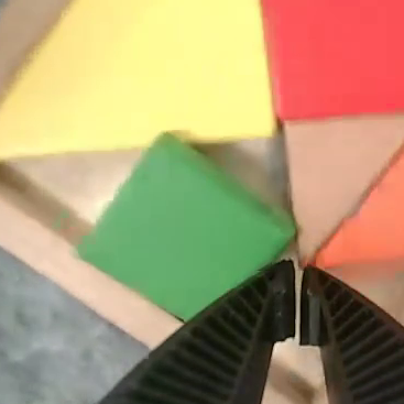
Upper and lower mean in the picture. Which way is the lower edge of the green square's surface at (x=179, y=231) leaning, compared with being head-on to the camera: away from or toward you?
Away.
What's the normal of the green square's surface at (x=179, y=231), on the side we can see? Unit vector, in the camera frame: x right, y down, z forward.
[-0.15, 0.31, -0.94]
